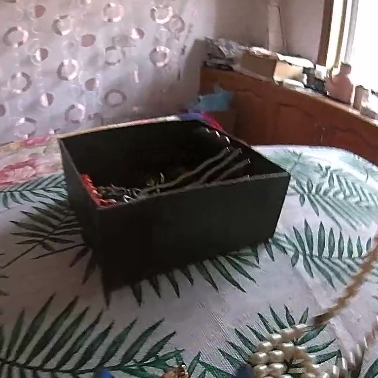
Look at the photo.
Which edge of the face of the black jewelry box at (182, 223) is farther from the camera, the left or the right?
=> the right edge
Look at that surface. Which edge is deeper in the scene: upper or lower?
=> the lower edge
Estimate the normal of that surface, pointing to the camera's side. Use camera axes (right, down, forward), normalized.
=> x=0.48, y=0.46, z=-0.74
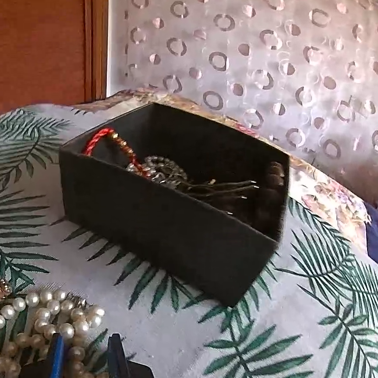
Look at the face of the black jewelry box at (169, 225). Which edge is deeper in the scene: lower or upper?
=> the lower edge
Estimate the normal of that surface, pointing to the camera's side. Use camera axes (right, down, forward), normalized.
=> x=-0.36, y=0.45, z=-0.82
